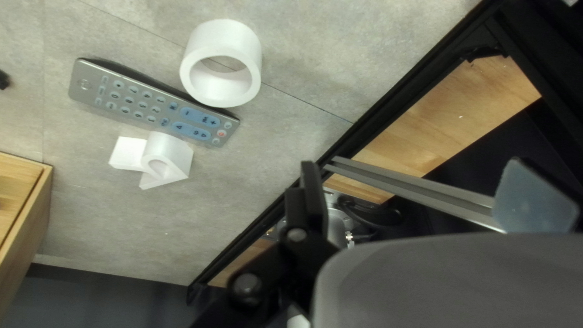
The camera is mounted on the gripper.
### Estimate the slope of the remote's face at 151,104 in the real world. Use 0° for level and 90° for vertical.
4 degrees

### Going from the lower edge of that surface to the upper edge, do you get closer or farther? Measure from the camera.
Closer

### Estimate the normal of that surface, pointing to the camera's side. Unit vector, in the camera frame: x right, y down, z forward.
x=0.10, y=0.79, z=-0.60

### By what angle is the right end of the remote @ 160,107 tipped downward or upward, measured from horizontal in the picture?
Downward by 22 degrees

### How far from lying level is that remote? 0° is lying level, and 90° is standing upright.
3 degrees

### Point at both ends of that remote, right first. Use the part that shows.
234,136 and 71,71

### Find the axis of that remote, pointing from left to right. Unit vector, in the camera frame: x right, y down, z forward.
x=0.80, y=0.31, z=0.51

